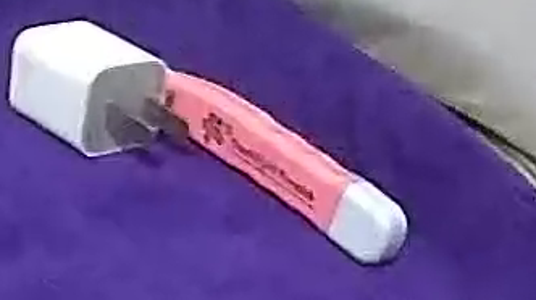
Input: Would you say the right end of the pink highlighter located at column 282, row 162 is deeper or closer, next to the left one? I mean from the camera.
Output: closer
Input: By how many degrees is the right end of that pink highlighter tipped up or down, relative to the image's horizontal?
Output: down by 35 deg
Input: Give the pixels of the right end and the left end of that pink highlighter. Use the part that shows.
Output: column 399, row 250 and column 159, row 83
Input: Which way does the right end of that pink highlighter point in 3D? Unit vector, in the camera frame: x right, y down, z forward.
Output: (0.71, 0.48, -0.51)
